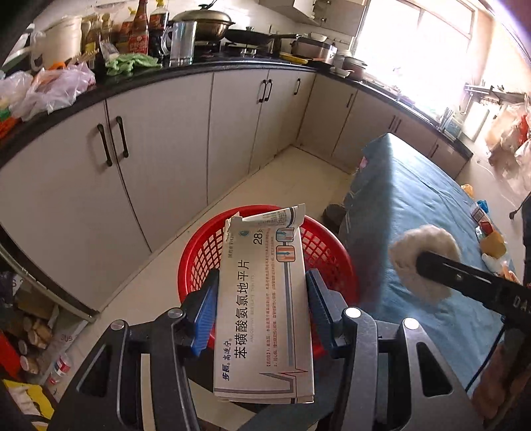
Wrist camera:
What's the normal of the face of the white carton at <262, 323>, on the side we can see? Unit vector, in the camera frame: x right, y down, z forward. x=0.03, y=-0.69, z=-0.72
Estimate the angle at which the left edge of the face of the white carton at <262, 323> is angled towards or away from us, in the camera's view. towards us by 1°
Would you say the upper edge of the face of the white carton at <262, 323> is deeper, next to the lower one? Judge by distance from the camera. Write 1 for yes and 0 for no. 1
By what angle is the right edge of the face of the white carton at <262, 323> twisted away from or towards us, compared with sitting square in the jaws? away from us by 1°
